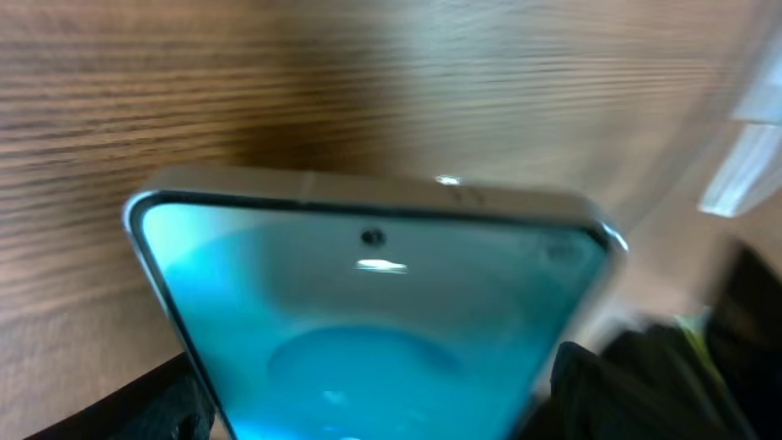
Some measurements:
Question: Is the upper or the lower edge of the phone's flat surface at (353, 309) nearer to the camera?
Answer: The upper edge.

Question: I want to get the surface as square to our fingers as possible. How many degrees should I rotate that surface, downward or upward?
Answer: Turn it 10° upward.

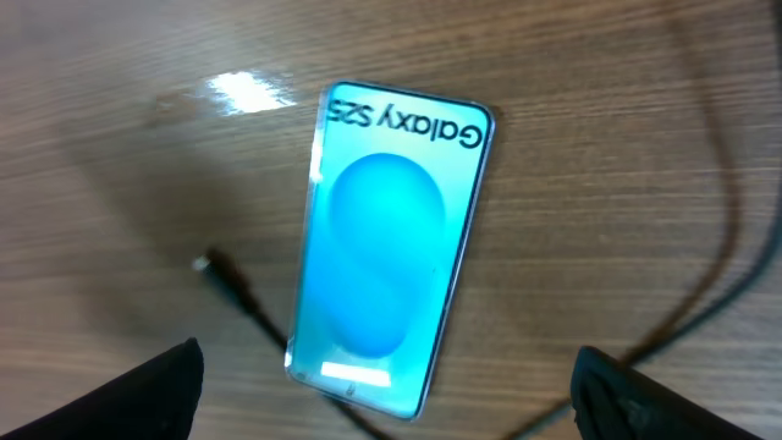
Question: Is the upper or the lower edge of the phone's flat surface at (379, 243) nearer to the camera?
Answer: The upper edge.

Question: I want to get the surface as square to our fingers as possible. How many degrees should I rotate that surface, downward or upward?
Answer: Turn it 12° downward.

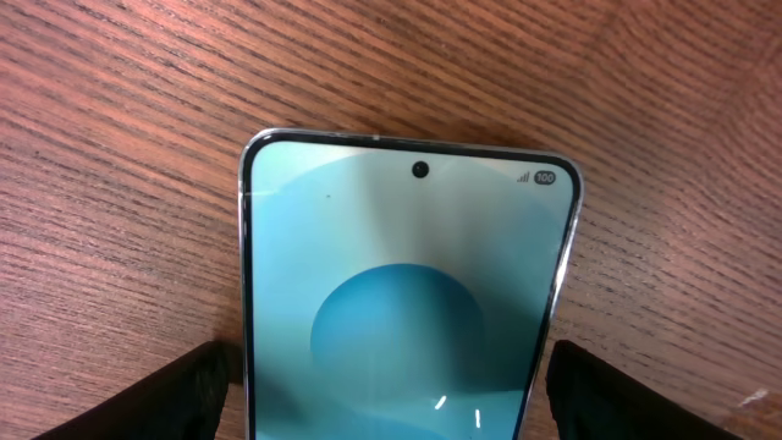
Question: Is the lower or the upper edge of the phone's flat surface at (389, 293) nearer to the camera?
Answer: The upper edge.

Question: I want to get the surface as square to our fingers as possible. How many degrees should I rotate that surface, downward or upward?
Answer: Turn it 9° downward.

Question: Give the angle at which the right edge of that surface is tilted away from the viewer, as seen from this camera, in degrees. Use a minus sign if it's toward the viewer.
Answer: 3

